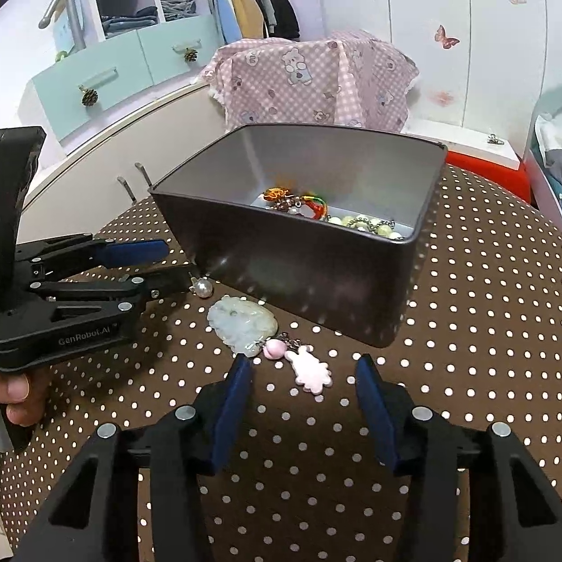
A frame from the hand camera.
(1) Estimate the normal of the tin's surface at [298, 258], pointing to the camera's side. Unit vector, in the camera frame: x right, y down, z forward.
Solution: (-0.53, 0.70, -0.48)
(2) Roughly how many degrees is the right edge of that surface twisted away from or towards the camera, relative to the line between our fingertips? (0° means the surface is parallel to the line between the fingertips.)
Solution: Towards by 30°
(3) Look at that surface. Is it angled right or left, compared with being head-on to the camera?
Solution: Left
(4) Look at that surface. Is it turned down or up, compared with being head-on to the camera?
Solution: Down
